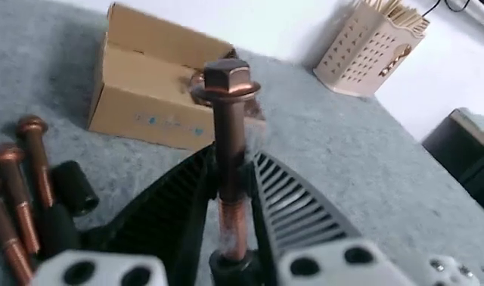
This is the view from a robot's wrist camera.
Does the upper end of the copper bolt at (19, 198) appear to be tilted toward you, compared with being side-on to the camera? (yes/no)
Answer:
No.
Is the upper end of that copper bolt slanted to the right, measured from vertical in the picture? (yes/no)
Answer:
No.
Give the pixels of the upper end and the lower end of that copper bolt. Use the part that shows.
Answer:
(6, 143) and (34, 254)
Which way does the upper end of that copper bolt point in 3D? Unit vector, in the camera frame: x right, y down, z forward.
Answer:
[-0.52, -0.76, 0.39]
